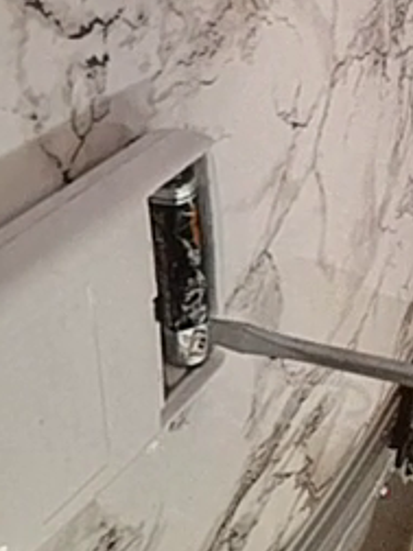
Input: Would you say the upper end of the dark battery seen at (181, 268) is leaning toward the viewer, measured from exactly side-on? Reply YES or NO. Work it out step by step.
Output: Ends: upper (169, 171); lower (188, 366)
Axis, lower to upper (right, down, forward): x=-0.06, y=-0.85, z=-0.52
Result: YES
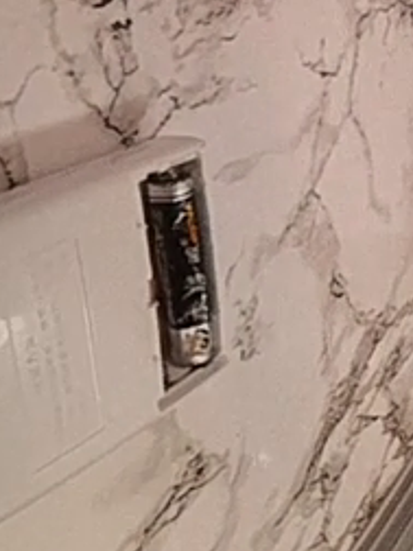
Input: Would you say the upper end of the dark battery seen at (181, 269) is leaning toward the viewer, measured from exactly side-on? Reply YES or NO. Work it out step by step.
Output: Ends: upper (165, 171); lower (193, 367)
Axis, lower to upper (right, down, forward): x=-0.12, y=-0.89, z=-0.44
Result: YES
